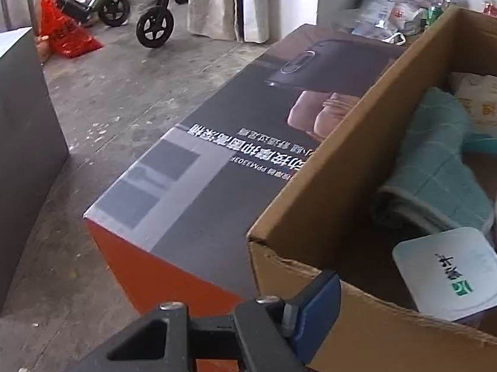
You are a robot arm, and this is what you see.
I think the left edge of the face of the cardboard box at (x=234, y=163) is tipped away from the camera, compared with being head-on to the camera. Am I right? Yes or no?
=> Yes
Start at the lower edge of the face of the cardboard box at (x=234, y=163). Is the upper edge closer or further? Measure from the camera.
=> Further
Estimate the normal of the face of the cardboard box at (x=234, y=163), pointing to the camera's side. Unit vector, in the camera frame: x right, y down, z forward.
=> [-0.10, -0.73, -0.68]
